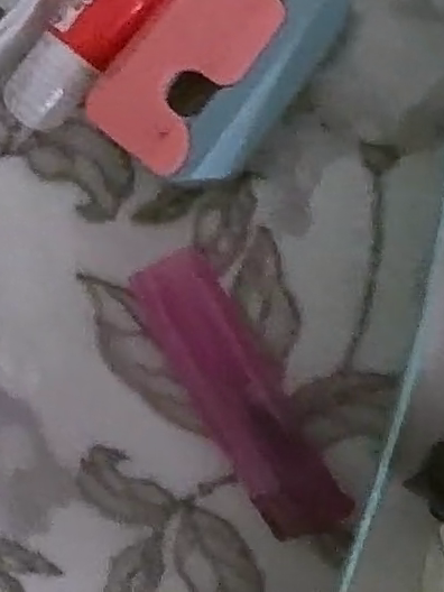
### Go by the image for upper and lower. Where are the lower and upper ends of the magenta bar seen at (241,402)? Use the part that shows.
(325,538) and (162,258)

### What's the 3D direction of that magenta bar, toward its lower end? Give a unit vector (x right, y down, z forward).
[0.46, 0.89, -0.02]

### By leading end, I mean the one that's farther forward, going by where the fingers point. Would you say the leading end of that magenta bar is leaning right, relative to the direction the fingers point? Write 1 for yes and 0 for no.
0

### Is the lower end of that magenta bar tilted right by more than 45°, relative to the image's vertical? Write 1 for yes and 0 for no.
0

